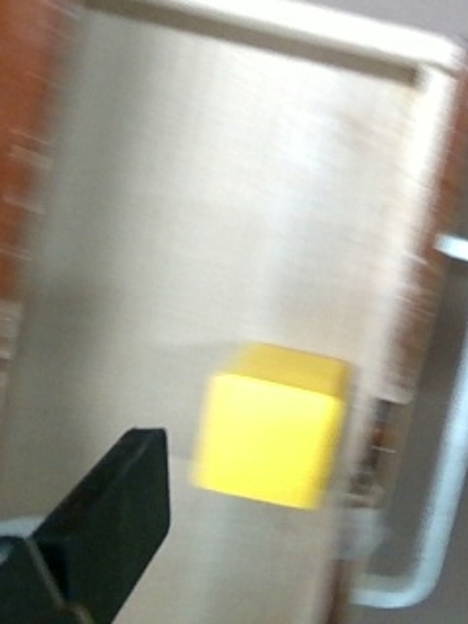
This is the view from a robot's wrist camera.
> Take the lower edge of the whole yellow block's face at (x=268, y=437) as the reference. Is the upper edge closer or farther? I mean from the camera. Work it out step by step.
Normal (right, down, forward): [-0.24, 0.22, -0.94]
Result: Closer
